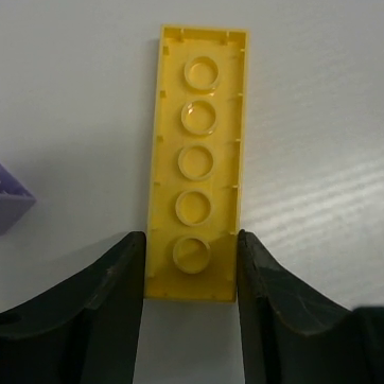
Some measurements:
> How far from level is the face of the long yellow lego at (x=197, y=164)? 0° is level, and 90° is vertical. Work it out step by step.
Normal (right, down, forward): [0.01, -0.09, -1.00]
Up: [0.02, -0.07, -1.00]
Result: 1 degree
